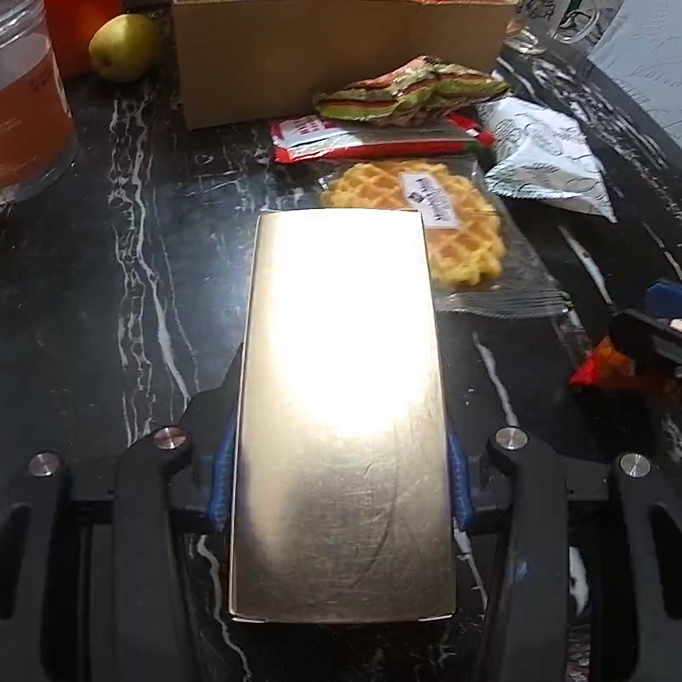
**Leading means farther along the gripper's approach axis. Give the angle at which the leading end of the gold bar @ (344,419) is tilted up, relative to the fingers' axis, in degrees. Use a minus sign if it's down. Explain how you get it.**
Ends: upper (342,208); lower (344,626)
Axis, lower to upper (right, down, forward): x=-0.01, y=-0.93, z=0.36
Fingers: x=-0.02, y=-0.47, z=0.88
Result: 40

